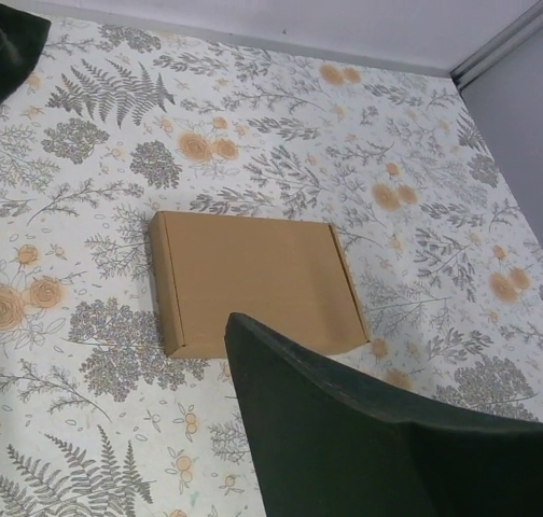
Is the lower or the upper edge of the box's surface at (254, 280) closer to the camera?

lower

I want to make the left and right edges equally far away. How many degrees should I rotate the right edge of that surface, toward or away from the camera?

turn it toward the camera by 34°

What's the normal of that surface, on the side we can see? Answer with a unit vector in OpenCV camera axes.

(0.54, -0.42, -0.73)

